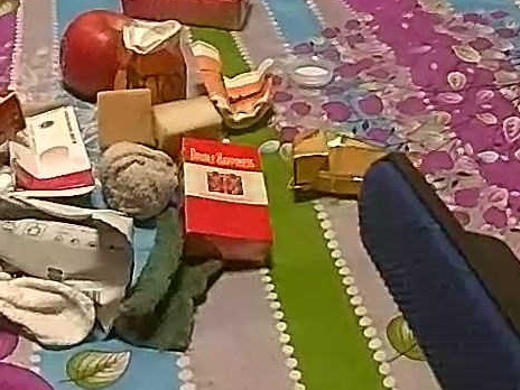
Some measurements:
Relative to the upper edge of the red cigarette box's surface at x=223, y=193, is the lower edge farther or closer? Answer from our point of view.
Closer.
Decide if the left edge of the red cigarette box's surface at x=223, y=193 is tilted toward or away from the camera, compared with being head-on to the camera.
Toward.
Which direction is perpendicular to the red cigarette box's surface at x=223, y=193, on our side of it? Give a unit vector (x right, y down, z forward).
(0.30, -0.68, -0.67)
